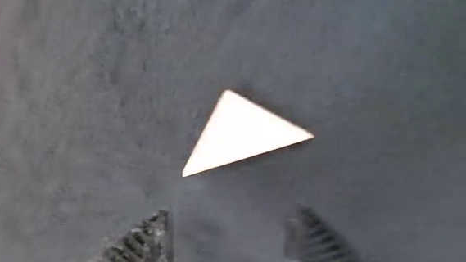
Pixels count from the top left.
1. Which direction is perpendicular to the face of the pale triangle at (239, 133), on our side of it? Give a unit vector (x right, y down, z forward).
(0.12, 0.27, -0.95)
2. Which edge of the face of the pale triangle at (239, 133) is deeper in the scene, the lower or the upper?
lower
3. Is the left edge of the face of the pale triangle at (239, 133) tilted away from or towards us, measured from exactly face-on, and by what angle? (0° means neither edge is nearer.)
8° towards
